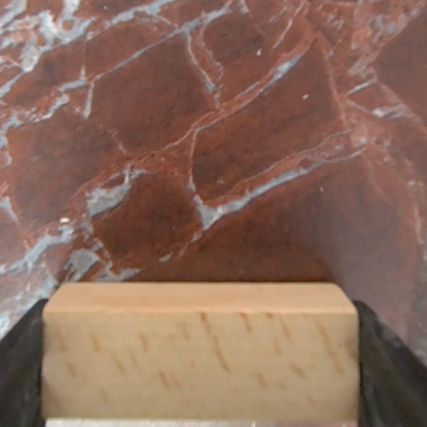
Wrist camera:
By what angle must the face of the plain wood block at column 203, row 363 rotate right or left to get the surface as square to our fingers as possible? Turn it 1 degree right.
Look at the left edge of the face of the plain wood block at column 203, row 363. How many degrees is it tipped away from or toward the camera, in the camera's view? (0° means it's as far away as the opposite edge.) 1 degree toward.
